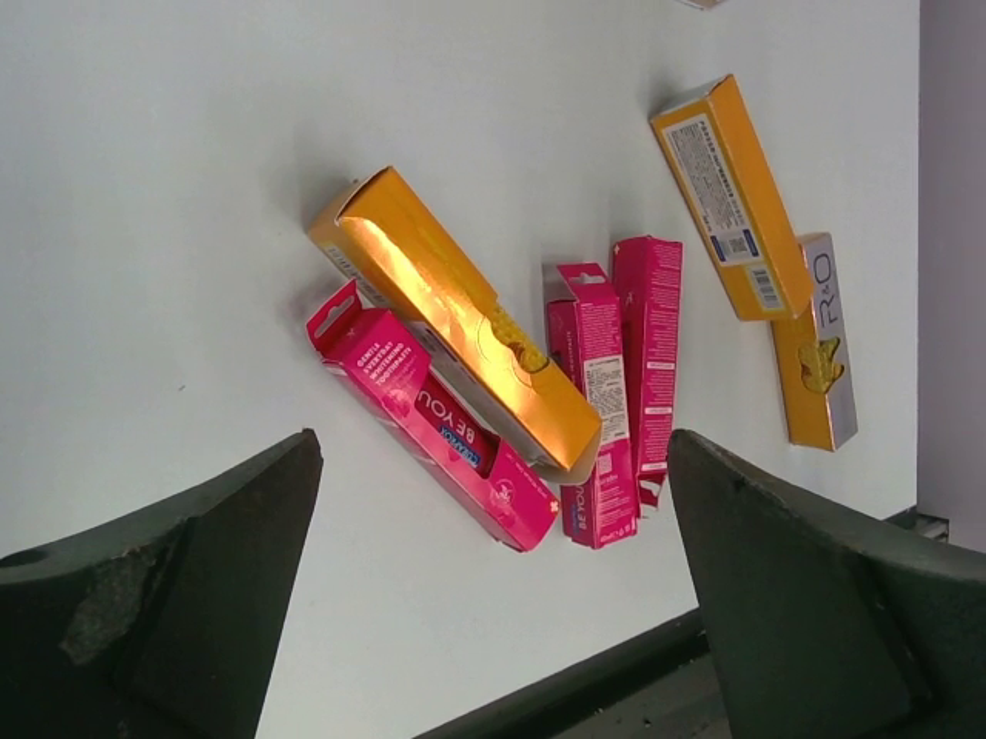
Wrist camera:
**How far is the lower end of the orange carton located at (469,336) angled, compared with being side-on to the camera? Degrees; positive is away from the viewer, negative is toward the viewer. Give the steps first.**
Ends: lower (592,472); upper (340,194)
Axis, upper to lower (right, down, forward): (0.61, 0.67, 0.43)
Result: 24

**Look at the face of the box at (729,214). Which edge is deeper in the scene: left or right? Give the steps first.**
Normal (right, down, forward): (-0.60, 0.65, -0.47)
Result: the left edge

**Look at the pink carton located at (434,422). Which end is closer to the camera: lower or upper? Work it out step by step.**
Ends: lower (542,540); upper (325,302)
Axis, upper to lower (right, down, forward): (0.57, 0.71, 0.42)
Result: the upper end

